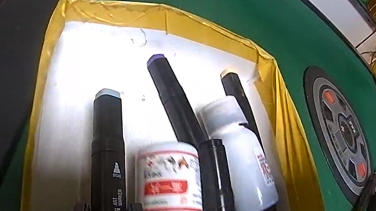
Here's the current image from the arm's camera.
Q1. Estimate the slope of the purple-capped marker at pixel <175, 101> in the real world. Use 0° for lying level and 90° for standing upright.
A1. 3 deg.

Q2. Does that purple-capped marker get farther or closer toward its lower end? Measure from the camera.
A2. Closer.

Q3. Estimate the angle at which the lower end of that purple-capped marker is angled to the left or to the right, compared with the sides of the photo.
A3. Right by 25 deg.

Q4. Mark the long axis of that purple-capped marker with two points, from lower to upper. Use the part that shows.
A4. <195, 148> and <152, 55>

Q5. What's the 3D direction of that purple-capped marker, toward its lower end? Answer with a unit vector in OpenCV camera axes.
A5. x=0.40, y=0.84, z=-0.37

